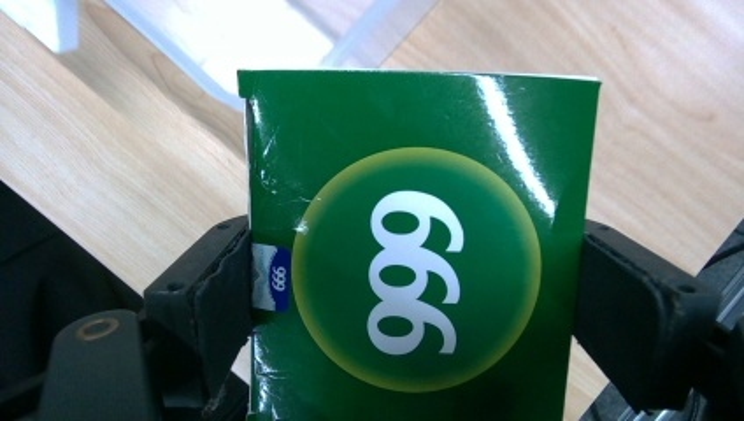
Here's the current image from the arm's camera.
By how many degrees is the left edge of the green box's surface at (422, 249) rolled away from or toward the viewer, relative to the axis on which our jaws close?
3° away from the viewer.
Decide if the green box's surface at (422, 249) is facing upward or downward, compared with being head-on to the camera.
Downward.
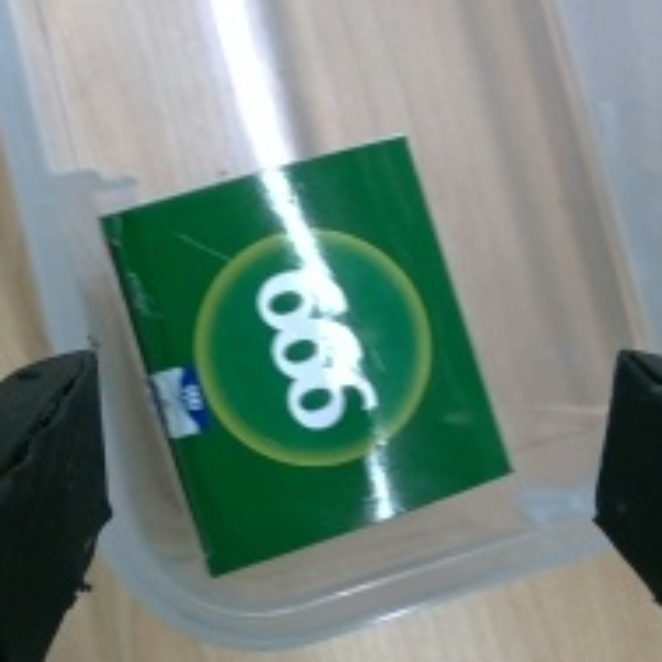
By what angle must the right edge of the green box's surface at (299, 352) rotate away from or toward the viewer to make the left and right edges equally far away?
Turn it 8° toward the viewer.
